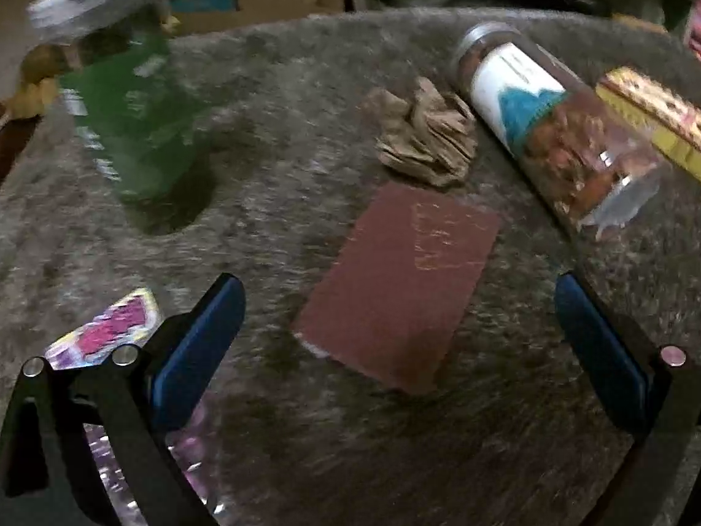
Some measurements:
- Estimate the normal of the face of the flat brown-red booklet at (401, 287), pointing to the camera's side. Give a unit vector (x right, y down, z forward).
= x=-0.13, y=-0.47, z=-0.87
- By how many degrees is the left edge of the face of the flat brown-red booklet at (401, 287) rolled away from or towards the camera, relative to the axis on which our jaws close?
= Away by 3°
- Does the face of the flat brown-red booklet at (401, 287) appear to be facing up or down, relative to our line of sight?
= Up
